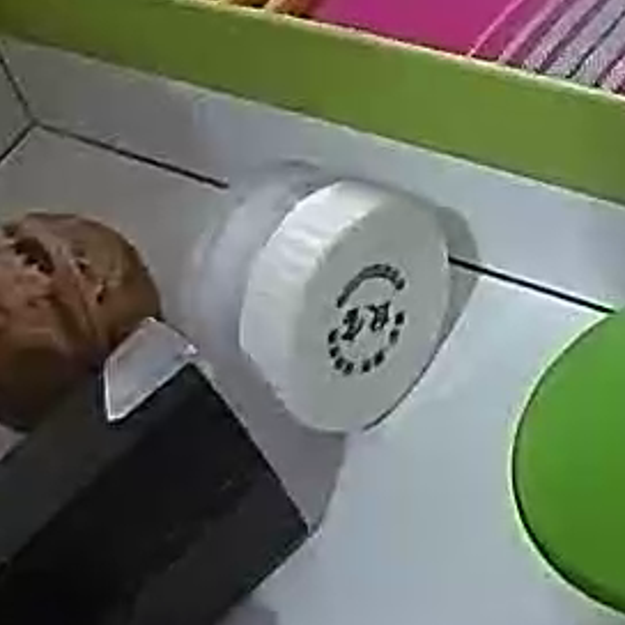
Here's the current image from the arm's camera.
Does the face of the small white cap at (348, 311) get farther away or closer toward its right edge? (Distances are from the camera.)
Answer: farther away
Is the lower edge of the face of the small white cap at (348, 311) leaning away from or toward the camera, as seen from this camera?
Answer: away
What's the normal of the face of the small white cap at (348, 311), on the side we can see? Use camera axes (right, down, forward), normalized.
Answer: [0.68, 0.32, -0.66]
